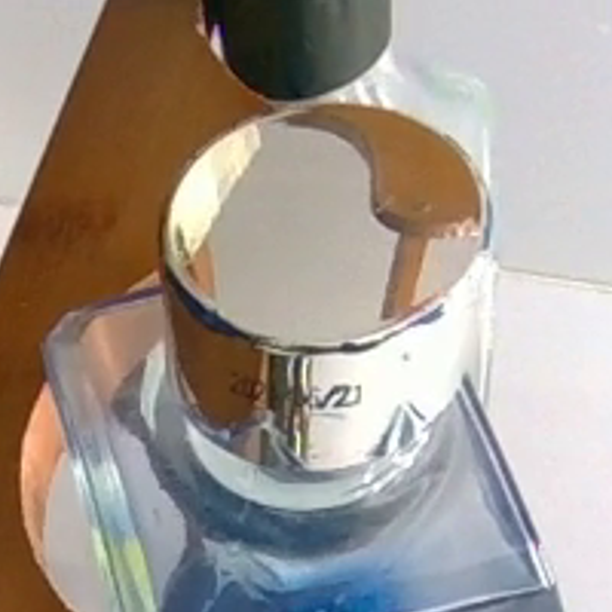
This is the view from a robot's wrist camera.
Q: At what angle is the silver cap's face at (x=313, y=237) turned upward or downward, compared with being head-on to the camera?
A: up by 38°
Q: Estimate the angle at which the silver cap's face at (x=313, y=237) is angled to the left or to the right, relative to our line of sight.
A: left by 3°
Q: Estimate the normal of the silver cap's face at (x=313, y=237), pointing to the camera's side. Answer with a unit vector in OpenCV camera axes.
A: (-0.05, -0.58, -0.82)
